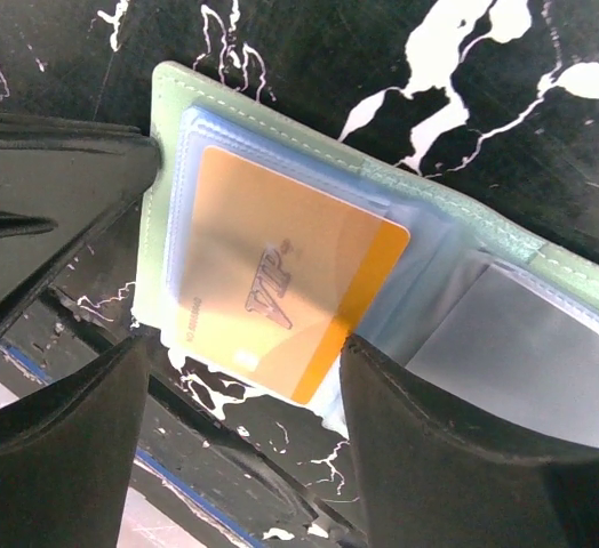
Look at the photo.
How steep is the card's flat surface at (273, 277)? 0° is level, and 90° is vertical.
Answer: 5°
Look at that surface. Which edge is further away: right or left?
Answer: The left edge
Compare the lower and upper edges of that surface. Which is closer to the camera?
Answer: The upper edge
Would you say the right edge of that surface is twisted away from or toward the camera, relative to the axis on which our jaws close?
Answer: Toward the camera
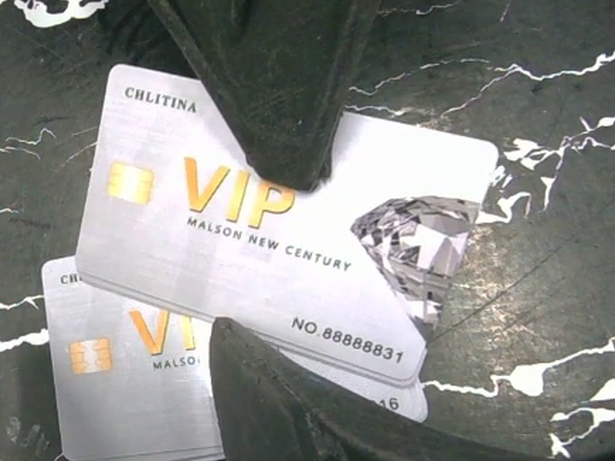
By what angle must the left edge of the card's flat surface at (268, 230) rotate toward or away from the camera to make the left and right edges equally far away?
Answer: Turn it 3° toward the camera
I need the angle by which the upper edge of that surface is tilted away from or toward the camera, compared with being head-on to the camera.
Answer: 3° toward the camera
